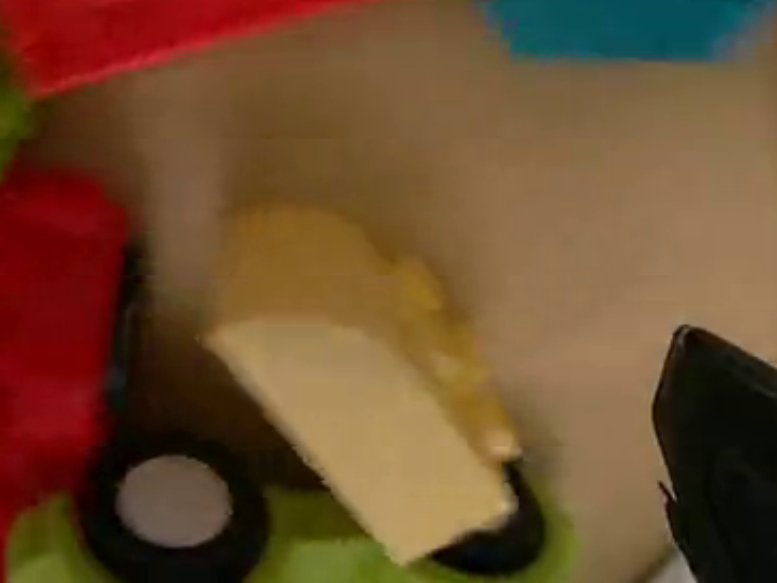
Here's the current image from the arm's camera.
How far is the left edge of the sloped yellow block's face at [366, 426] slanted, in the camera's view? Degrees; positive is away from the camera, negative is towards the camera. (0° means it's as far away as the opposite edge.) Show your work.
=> Normal (right, down, forward): (0.19, 0.49, -0.85)
Result: -11
